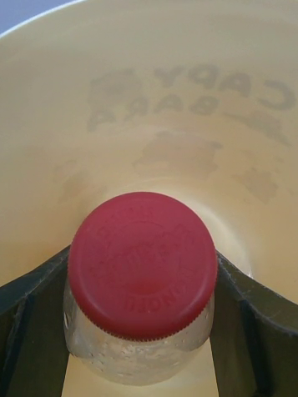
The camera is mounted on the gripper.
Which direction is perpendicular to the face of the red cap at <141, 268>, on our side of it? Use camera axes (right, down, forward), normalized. x=0.03, y=-0.50, z=-0.87
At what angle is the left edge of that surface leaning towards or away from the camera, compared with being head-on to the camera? 1 degree towards the camera
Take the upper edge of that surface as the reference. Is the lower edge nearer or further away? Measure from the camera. Nearer
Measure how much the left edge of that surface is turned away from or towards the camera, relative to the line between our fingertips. 3 degrees towards the camera
